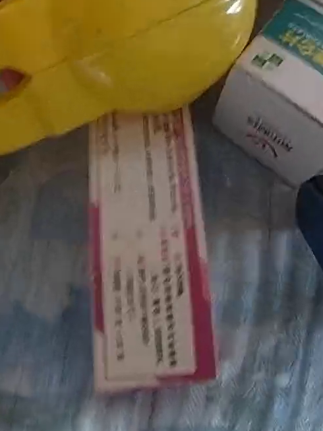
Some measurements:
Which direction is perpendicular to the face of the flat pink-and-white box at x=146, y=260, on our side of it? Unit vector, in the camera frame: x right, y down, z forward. [-0.03, -0.21, -0.98]
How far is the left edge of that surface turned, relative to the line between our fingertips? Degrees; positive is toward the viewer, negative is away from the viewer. -6
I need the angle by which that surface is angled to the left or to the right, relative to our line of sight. To the left by 3 deg
